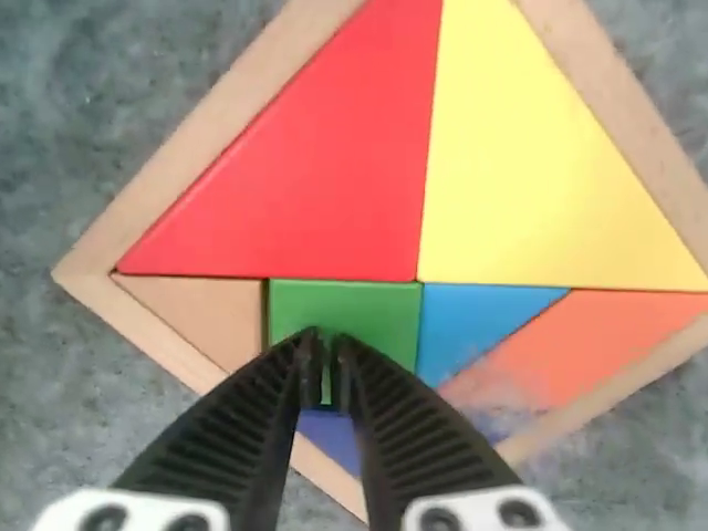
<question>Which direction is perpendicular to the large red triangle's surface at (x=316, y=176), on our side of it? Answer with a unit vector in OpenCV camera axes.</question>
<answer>[-0.02, 0.39, -0.92]</answer>
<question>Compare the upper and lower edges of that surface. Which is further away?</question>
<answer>lower</answer>
